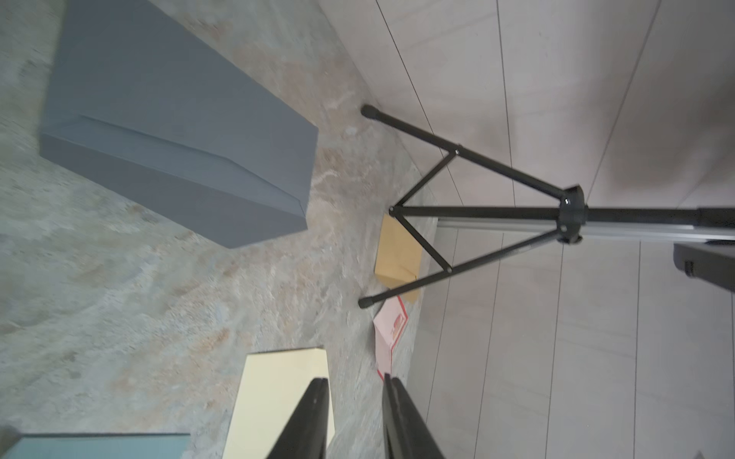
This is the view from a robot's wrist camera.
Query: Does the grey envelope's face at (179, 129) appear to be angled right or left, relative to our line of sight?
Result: Right.
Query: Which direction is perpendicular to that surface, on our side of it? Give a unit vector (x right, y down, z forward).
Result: x=0.83, y=0.08, z=-0.55
